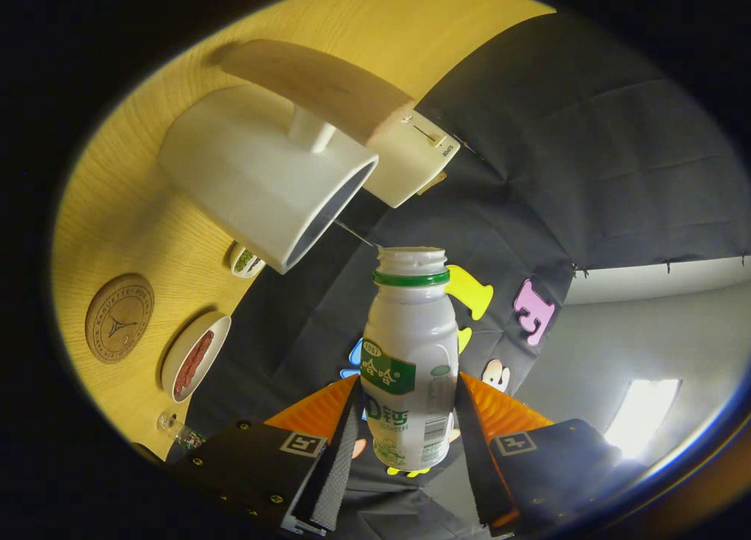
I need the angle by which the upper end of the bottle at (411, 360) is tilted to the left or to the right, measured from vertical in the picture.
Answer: right by 2 degrees
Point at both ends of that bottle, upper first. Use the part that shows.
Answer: (414, 247) and (408, 470)
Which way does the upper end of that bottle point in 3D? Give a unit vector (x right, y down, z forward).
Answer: x=0.02, y=-1.00, z=0.00
